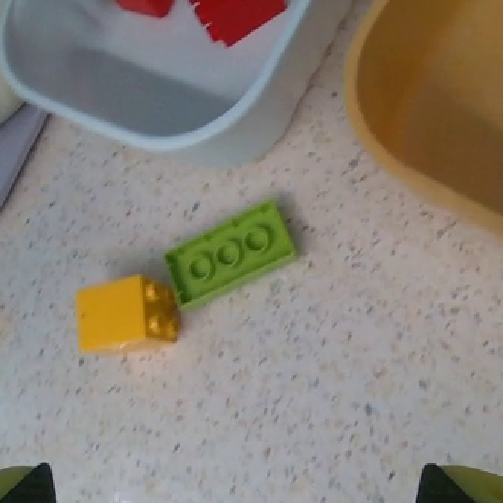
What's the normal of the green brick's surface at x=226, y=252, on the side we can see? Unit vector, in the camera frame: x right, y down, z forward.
[-0.32, -0.25, -0.92]
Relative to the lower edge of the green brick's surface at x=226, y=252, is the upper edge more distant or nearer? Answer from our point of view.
more distant
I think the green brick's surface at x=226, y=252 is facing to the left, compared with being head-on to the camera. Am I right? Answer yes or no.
yes
